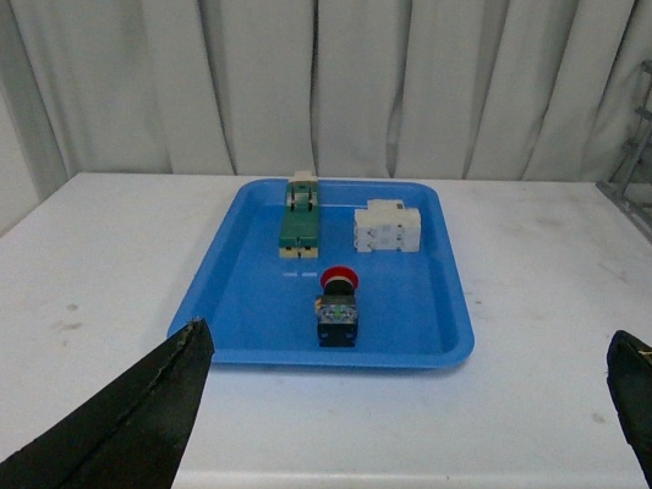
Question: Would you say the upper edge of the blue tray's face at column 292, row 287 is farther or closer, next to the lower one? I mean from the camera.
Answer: farther

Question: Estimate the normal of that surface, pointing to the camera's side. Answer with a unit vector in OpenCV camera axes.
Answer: (-0.01, -0.83, -0.56)

